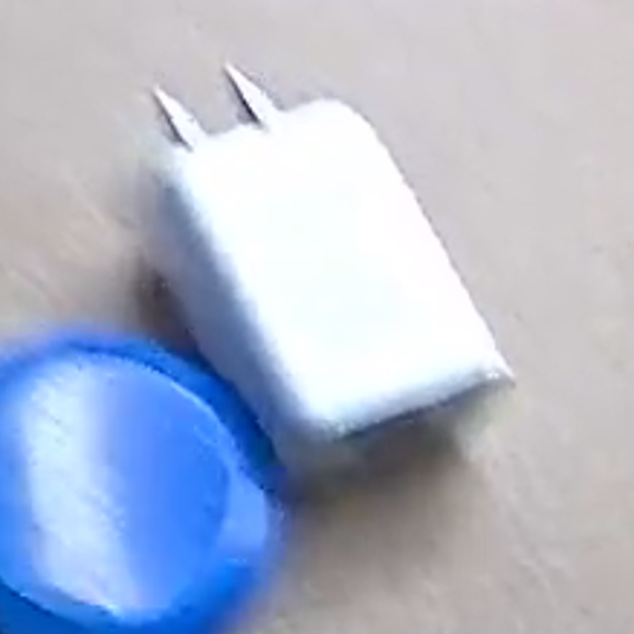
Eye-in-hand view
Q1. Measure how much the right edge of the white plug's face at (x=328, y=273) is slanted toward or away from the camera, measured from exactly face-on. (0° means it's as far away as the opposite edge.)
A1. 14° away

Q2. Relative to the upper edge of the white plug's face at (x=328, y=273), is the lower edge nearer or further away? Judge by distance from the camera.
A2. Nearer

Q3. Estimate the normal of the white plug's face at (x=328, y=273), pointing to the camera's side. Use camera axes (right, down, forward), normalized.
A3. [0.20, -0.51, -0.84]

